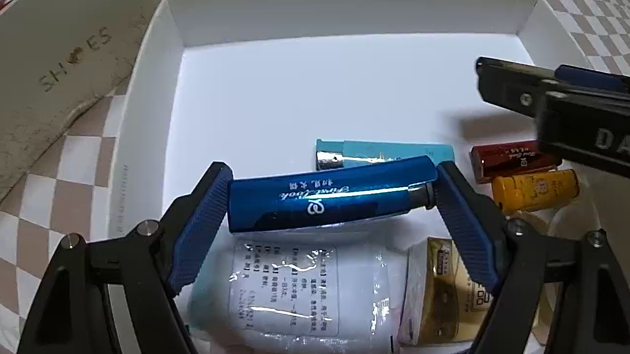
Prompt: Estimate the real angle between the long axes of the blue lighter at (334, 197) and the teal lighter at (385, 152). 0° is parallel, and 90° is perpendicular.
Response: 8°.

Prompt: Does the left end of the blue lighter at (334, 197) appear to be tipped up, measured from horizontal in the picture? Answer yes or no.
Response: No.

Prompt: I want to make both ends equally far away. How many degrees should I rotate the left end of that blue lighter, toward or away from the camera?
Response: Turn it 4° away from the camera.

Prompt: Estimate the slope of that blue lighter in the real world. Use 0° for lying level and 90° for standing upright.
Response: 4°.

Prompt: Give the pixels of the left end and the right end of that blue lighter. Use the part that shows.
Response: (226, 208) and (441, 176)

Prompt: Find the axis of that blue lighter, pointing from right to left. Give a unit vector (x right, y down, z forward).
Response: (-0.99, 0.14, -0.01)

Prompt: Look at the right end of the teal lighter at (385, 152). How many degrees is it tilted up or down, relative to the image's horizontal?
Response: 2° up.

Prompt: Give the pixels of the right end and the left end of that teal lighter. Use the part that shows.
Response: (454, 148) and (314, 154)

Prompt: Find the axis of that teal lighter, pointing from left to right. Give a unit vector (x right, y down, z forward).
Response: (1.00, -0.01, 0.05)

